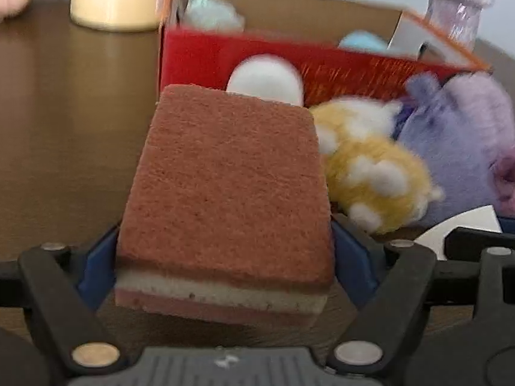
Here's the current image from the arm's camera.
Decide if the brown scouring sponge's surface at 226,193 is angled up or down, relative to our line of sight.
up
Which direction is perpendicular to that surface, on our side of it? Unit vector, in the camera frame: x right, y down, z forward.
(0.14, -0.65, -0.75)
